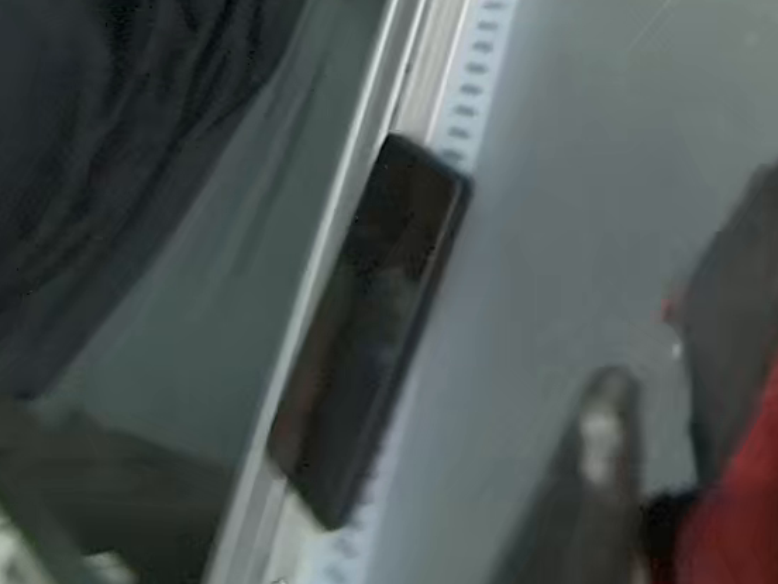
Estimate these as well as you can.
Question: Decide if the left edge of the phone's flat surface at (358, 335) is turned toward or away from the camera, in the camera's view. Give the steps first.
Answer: Normal (right, down, forward): x=-0.79, y=-0.11, z=-0.60
Result: away

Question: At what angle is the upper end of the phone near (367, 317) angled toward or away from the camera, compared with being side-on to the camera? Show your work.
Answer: Ends: upper (432, 146); lower (292, 518)
Axis, lower to upper (right, down, forward): x=0.32, y=-0.91, z=-0.25
Result: 16 deg toward

